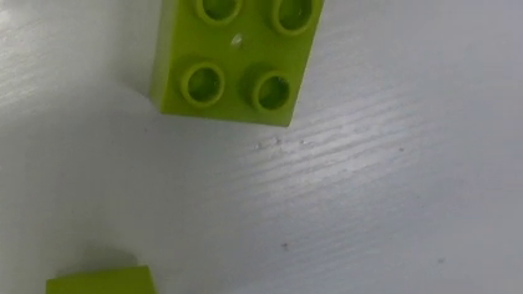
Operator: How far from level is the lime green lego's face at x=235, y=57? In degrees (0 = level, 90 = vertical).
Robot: 4 deg
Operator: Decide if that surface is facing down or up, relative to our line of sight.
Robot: down
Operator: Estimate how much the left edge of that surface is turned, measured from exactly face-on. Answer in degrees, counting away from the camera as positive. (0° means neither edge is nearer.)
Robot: -17
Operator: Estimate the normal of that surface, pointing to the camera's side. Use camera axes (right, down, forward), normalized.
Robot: (0.32, 0.34, -0.88)
